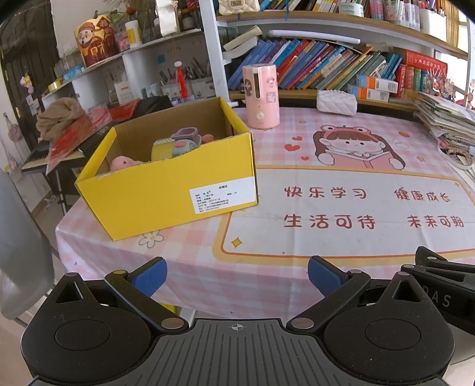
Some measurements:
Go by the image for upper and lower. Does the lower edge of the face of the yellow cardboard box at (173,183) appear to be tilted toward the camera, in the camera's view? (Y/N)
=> N
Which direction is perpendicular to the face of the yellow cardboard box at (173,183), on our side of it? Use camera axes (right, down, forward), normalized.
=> [0.24, 0.59, -0.77]
